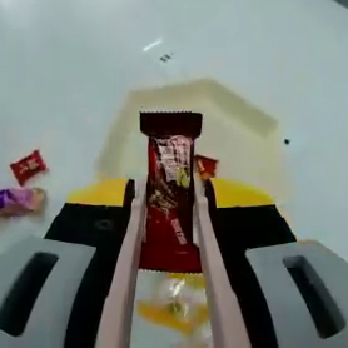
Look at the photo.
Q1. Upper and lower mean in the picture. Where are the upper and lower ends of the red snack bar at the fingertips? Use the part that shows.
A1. column 172, row 112 and column 168, row 272

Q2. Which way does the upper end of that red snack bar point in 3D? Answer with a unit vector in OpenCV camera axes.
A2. x=0.02, y=-0.99, z=0.15

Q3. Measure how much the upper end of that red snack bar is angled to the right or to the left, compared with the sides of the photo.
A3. to the right by 2 deg

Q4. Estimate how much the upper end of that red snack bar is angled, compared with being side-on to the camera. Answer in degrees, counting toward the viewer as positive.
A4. -5

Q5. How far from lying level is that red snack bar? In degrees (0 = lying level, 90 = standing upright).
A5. 15 deg

